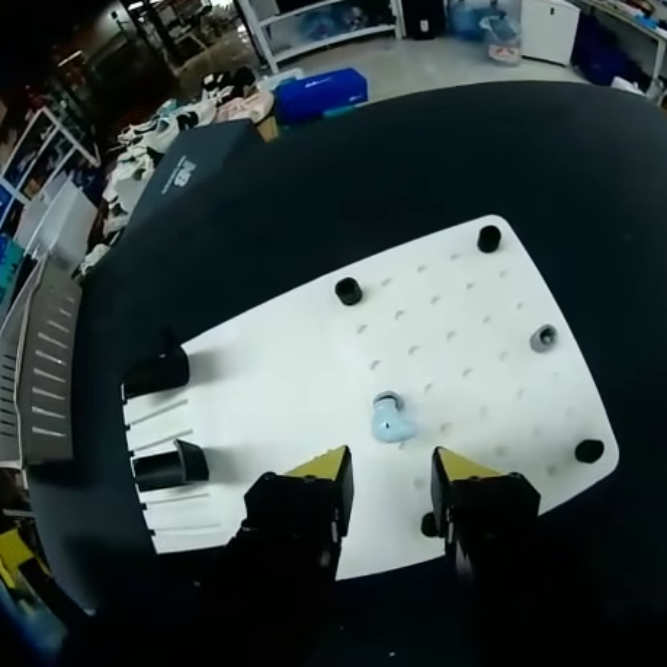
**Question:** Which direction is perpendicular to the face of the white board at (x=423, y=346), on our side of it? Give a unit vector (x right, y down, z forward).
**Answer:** x=-0.31, y=-0.29, z=-0.91

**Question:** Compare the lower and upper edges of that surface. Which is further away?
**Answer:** Upper

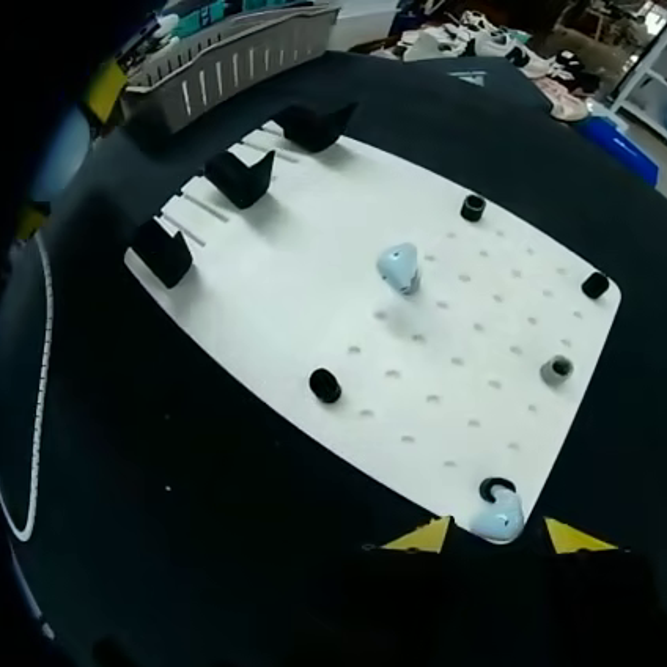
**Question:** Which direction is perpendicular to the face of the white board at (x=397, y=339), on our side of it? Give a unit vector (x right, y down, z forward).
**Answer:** x=-0.17, y=-0.41, z=-0.90

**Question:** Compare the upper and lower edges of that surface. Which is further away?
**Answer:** Upper

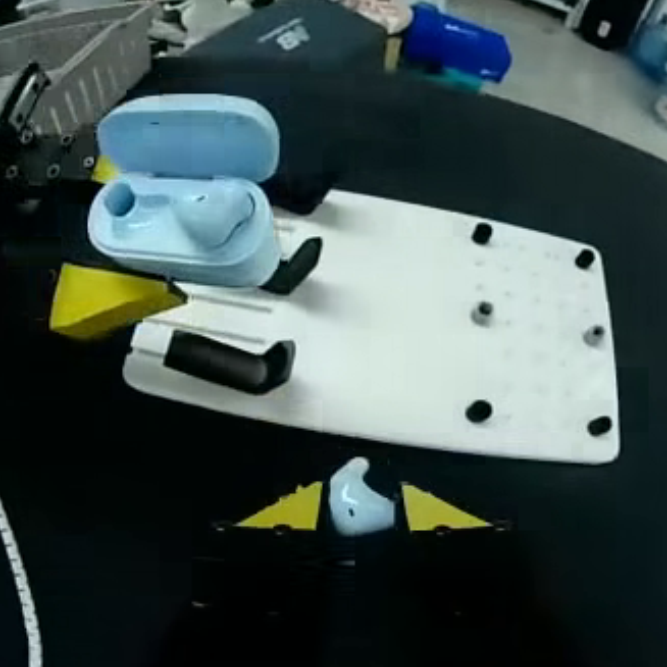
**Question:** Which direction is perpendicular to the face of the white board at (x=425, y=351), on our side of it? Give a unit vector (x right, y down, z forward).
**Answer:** x=0.02, y=-0.39, z=-0.92

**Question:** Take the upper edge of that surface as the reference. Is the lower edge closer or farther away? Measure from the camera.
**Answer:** Closer

